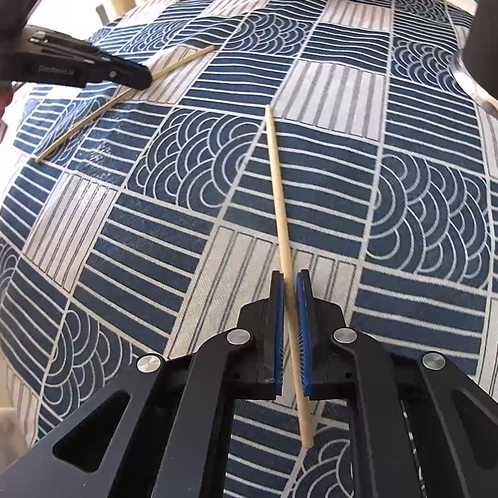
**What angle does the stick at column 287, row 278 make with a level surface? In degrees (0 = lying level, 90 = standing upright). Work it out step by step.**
Ends: lower column 306, row 448; upper column 268, row 104
Axis, upper to lower (right, down, forward): x=0.05, y=0.93, z=-0.36
Up: x=-0.18, y=-0.34, z=-0.92
Result: 0 degrees

